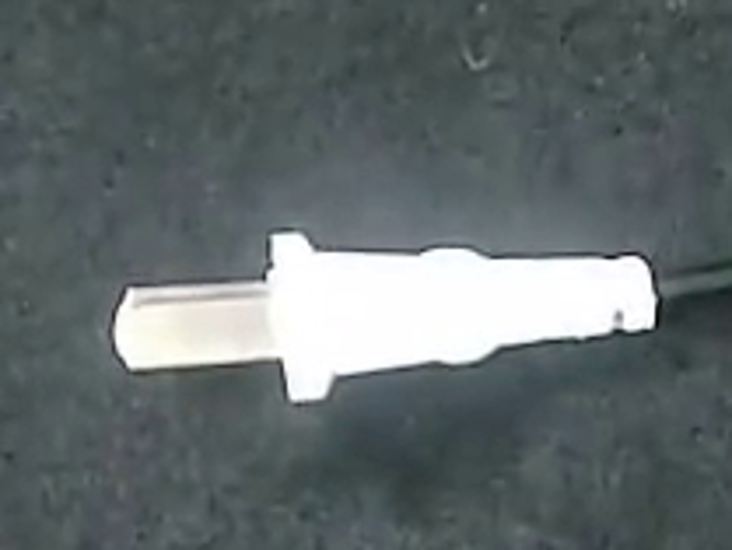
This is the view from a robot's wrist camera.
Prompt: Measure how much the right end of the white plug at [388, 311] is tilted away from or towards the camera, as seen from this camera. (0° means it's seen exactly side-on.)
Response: away by 1°

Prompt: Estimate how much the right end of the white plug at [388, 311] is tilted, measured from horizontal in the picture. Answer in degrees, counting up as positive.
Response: 4

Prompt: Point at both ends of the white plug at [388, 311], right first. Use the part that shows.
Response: [656, 291] and [112, 330]

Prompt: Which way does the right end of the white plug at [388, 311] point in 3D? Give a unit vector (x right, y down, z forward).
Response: (1.00, -0.08, 0.01)

